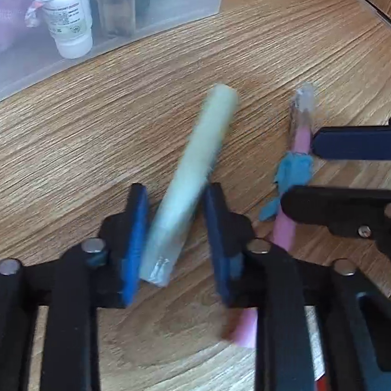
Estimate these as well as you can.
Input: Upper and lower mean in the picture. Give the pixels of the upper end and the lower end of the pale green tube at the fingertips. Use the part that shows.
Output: (225, 85) and (147, 281)
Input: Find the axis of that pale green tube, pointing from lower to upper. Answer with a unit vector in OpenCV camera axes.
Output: (0.33, -0.88, 0.34)
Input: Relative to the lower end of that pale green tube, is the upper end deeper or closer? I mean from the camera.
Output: Deeper.
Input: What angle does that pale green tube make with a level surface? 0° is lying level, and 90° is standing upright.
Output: 1 degree.
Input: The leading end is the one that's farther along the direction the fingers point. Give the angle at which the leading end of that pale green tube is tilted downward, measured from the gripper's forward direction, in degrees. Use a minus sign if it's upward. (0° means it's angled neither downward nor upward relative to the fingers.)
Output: -40
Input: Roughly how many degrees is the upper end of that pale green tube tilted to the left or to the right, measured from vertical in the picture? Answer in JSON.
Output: {"direction": "right", "degrees": 22}
